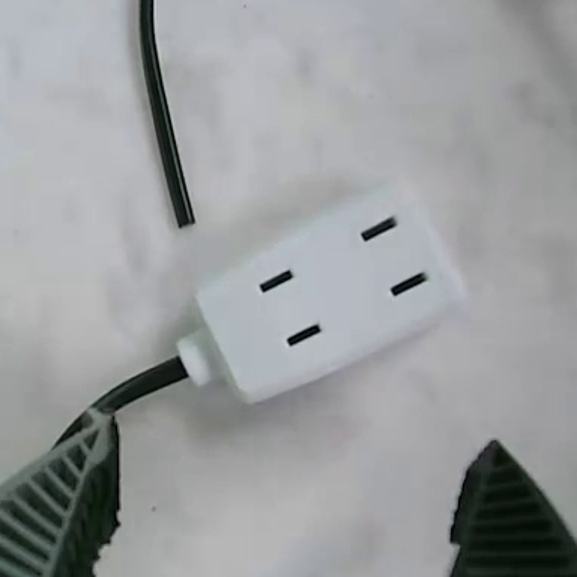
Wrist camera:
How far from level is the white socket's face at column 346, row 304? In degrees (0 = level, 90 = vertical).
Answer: 1 deg
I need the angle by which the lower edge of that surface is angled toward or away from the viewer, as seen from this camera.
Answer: toward the viewer by 5 deg
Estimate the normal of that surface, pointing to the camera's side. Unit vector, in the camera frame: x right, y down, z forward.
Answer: (-0.02, -0.10, -0.99)
